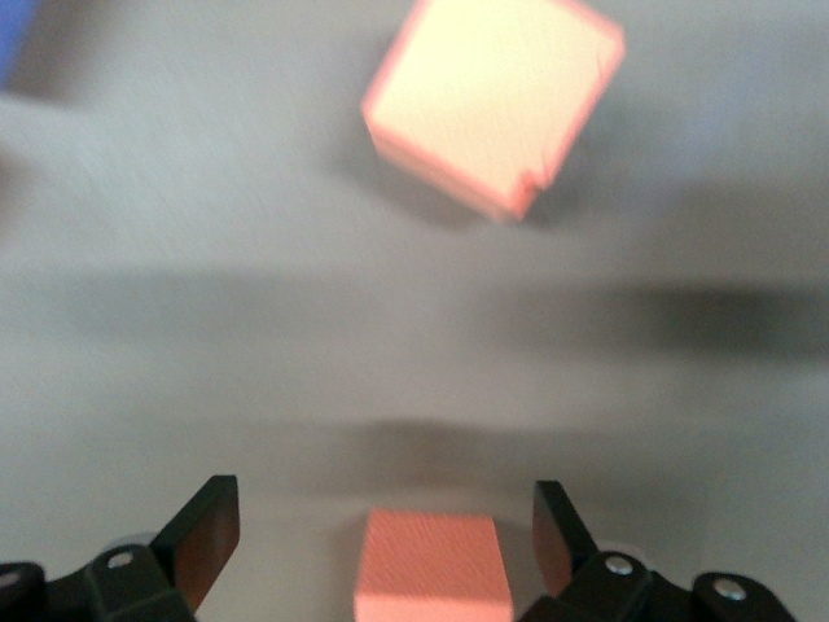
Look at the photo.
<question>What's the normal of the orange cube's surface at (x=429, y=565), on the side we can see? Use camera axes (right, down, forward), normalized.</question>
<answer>[0.05, -0.98, -0.20]</answer>
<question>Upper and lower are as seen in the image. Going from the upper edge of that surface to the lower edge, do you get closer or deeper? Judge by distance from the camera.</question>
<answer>Closer</answer>
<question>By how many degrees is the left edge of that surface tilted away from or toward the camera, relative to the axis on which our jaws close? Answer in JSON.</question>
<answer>{"direction": "toward", "degrees": 4}</answer>
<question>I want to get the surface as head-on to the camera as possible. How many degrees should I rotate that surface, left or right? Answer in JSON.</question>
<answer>{"turn": "left", "degrees": 6}</answer>
